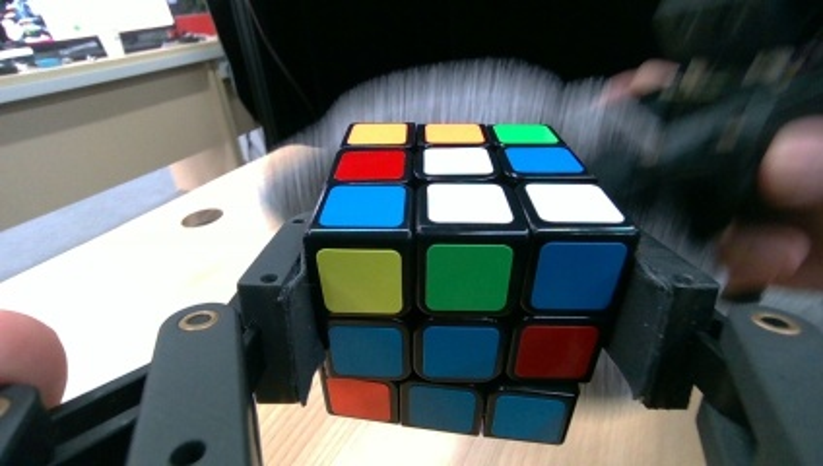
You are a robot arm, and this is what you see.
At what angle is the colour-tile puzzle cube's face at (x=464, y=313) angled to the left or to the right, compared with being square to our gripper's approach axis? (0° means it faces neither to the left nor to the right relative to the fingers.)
2 deg left.

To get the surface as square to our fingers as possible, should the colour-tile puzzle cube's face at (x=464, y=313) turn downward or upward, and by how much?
Turn it 10 deg up.

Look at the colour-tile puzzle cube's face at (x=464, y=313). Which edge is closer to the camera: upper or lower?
Upper.

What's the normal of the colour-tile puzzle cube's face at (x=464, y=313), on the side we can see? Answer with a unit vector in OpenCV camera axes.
[-0.04, 0.46, -0.89]

